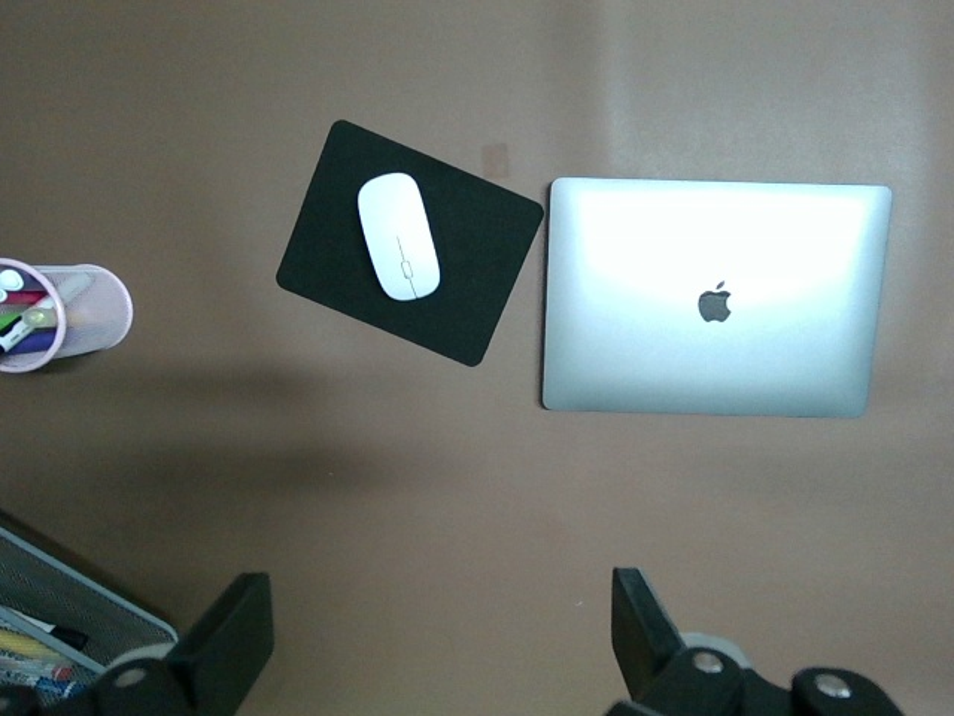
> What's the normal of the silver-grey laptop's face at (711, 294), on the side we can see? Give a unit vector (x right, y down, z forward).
(-0.02, 0.14, -0.99)
